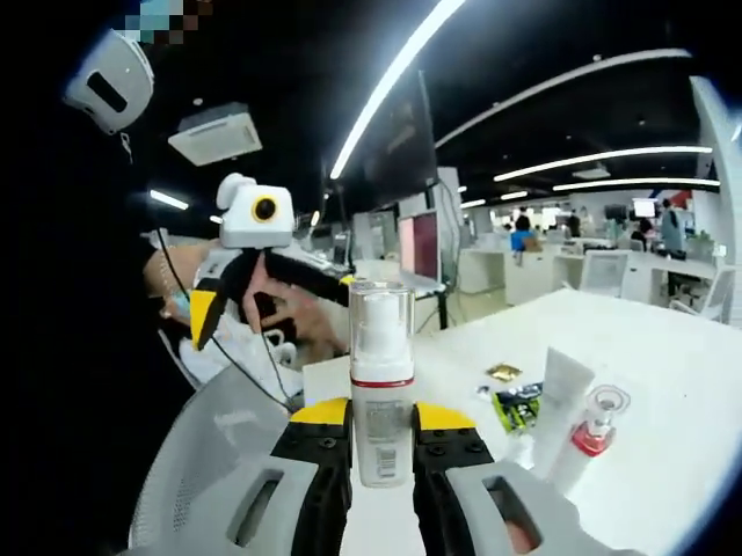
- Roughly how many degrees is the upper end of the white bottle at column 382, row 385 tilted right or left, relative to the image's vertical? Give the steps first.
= Ends: upper column 382, row 281; lower column 383, row 487
Result: 1 degree left
